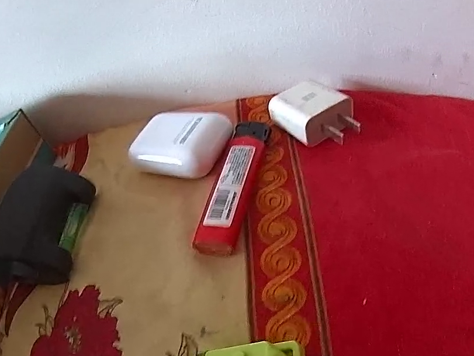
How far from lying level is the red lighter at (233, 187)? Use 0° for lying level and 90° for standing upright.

0 degrees

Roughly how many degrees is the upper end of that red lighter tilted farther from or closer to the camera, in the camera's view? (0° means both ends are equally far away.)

Farther from the camera by 38 degrees

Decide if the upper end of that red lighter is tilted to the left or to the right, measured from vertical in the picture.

To the right

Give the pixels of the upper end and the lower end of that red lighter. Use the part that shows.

(255, 120) and (212, 256)

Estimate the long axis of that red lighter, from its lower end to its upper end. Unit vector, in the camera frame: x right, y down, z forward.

[0.23, -0.75, 0.62]

